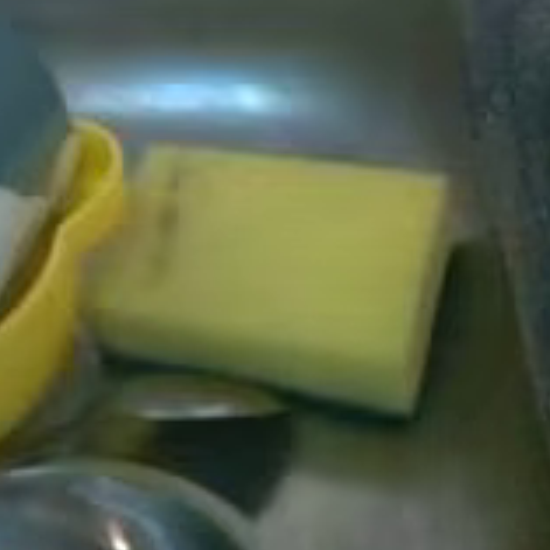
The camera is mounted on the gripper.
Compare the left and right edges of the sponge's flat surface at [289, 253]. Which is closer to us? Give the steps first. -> Normal (right, down, forward): (-0.14, -0.57, -0.81)
Result: right
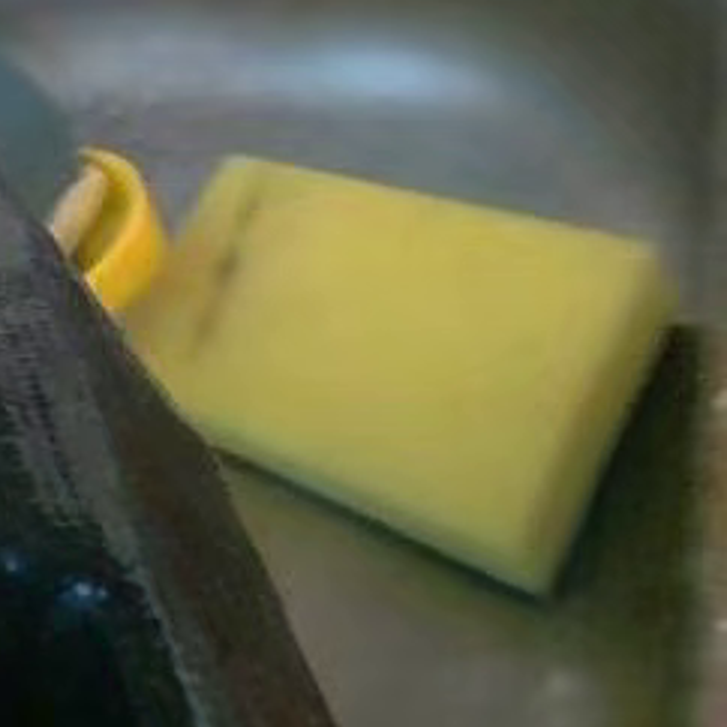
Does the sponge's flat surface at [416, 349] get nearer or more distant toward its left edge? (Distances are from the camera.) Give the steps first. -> Normal (right, down, forward): (-0.27, -0.42, -0.86)
Result: more distant
